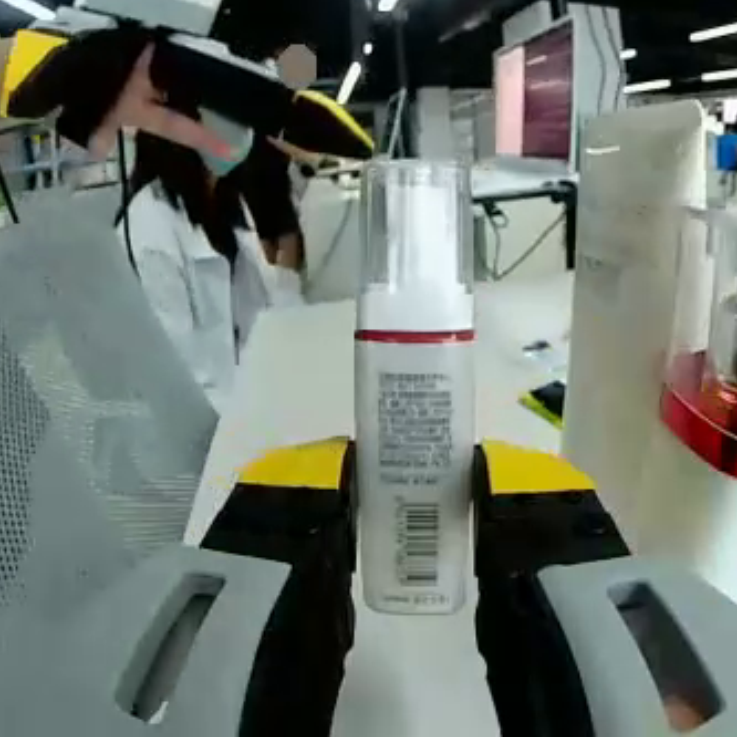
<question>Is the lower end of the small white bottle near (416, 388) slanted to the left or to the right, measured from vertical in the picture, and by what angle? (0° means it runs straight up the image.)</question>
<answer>2 deg left</answer>
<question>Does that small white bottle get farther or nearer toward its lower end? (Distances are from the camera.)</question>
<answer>farther</answer>
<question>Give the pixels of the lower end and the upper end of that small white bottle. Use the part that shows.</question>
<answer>(410, 612) and (423, 160)</answer>
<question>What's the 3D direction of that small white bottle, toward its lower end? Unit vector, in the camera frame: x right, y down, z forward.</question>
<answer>[-0.02, 0.98, 0.20]</answer>
